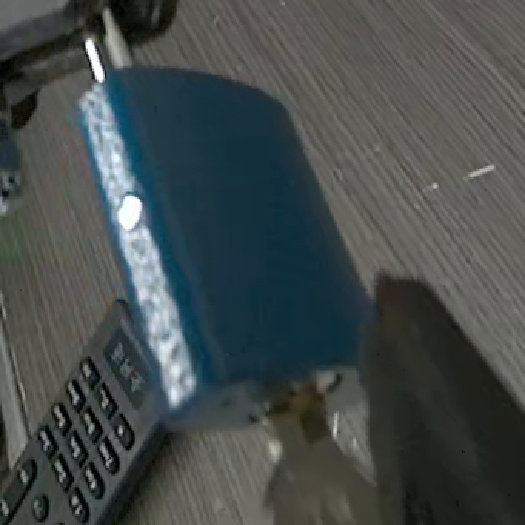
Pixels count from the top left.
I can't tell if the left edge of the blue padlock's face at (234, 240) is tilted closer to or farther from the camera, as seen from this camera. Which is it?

Closer.

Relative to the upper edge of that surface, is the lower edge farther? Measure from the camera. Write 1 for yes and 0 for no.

0

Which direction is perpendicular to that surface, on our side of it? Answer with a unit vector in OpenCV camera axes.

[0.47, -0.41, -0.78]

